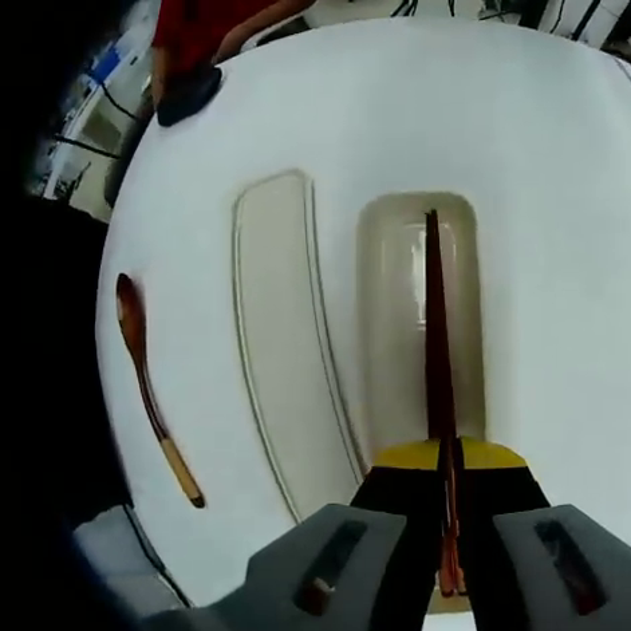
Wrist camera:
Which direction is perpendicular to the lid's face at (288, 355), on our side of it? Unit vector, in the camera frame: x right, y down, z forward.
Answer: (-0.37, -0.08, -0.92)
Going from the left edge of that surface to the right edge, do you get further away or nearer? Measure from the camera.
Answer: Nearer
